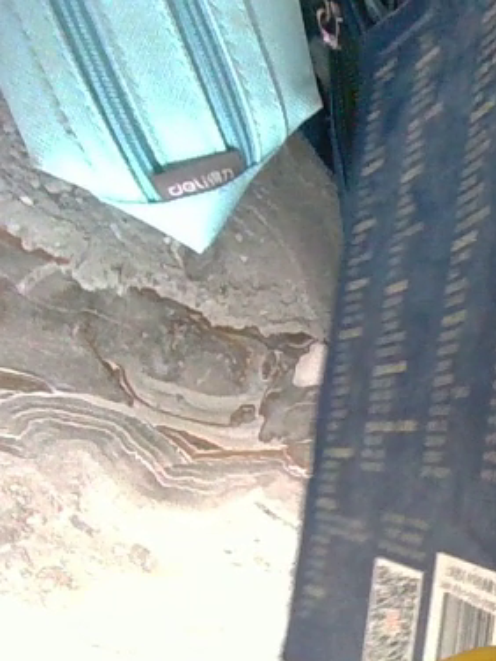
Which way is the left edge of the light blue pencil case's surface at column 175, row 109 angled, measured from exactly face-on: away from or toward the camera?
toward the camera

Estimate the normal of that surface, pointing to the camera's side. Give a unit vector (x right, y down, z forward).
[0.25, 0.27, -0.93]

